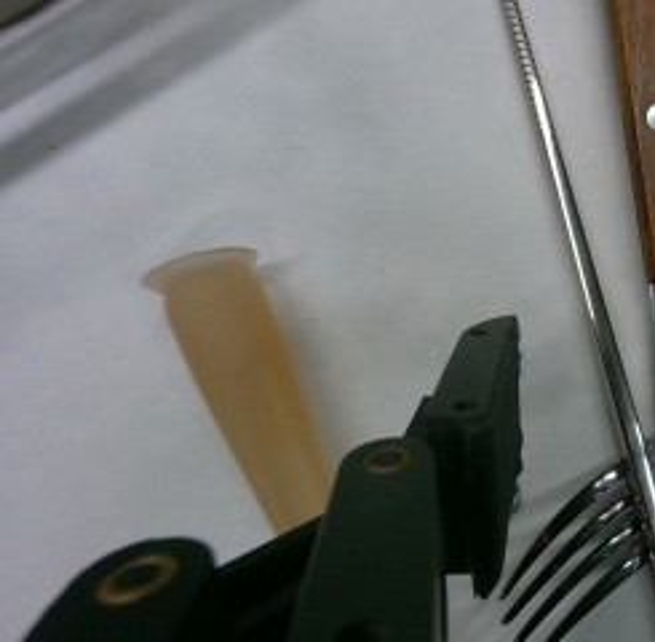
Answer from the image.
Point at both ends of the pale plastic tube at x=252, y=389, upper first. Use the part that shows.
x=197, y=254 and x=306, y=520
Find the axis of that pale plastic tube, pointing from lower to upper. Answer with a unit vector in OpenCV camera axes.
(-0.34, -0.94, 0.06)
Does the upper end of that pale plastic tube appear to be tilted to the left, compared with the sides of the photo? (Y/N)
Y
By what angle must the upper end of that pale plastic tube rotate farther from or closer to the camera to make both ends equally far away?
0°
